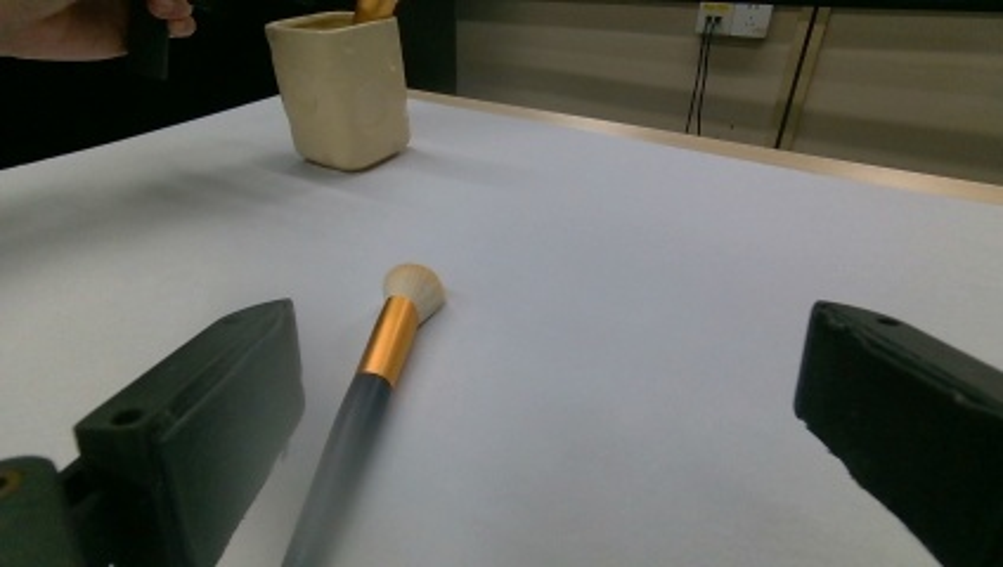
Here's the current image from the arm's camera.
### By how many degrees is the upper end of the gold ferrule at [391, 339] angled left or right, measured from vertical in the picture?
right by 21 degrees

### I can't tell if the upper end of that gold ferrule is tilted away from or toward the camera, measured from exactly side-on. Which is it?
away

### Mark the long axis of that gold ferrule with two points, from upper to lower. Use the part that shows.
[407, 299] and [375, 381]

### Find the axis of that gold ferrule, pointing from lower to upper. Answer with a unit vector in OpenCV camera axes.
x=0.13, y=-0.66, z=0.74

